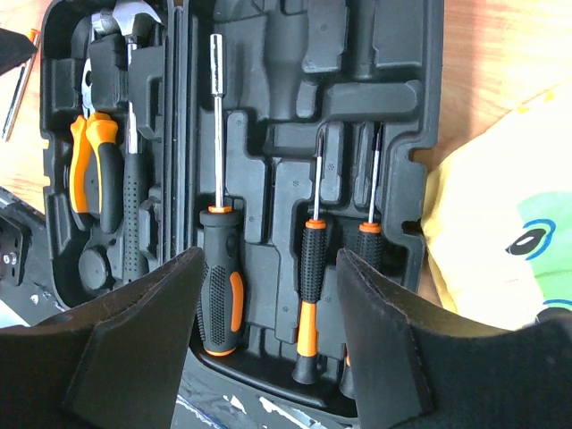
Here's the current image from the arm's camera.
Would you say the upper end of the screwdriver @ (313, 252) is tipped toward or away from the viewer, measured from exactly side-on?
Toward
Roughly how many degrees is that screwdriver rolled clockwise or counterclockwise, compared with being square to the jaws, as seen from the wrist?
4 degrees CW
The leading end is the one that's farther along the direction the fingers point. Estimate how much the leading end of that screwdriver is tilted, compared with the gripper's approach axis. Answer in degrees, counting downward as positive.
-47
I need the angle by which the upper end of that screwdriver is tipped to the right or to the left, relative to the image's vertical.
4 degrees right
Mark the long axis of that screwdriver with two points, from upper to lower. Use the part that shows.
(321, 129) and (304, 384)
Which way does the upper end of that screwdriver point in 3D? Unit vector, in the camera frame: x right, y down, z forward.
x=0.06, y=-0.99, z=-0.12
